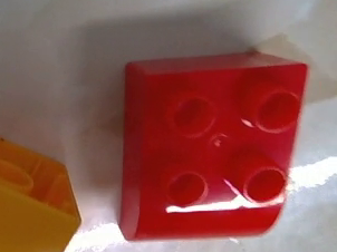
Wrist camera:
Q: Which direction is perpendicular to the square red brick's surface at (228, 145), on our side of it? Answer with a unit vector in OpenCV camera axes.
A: x=0.32, y=0.27, z=-0.91
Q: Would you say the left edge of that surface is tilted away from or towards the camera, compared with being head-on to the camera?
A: Towards
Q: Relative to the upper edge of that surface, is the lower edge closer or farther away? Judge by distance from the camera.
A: Farther away
